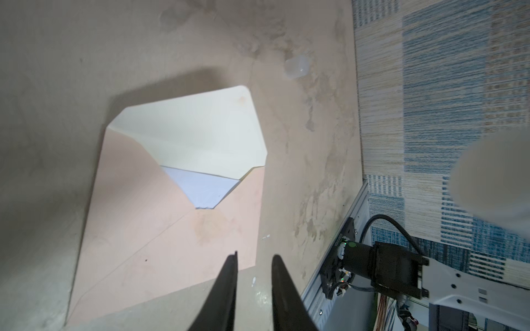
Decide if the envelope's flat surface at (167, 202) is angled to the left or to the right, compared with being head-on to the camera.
to the right
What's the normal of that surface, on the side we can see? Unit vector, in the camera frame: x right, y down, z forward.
x=0.76, y=0.04, z=-0.65
